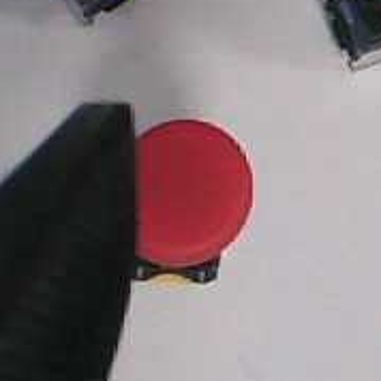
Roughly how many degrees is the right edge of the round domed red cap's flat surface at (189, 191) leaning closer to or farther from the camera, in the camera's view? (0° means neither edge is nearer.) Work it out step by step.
Normal (right, down, forward): [0.03, -0.09, -1.00]
Result: 2 deg farther from the camera.
